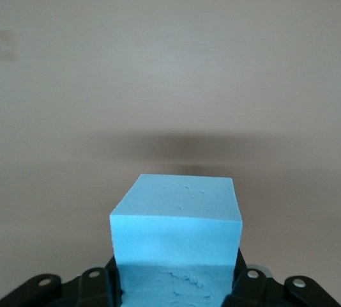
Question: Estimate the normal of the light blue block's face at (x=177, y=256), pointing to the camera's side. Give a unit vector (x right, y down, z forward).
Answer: x=-0.11, y=0.29, z=-0.95

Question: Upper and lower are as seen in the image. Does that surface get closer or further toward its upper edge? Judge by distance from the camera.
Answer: closer

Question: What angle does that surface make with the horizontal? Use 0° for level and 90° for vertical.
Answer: 4 degrees

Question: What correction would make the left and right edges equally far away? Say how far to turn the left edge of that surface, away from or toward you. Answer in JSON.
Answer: {"turn": "toward", "degrees": 5}

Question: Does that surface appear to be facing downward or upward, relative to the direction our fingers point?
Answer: down

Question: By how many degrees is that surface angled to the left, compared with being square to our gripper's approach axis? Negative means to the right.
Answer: 1

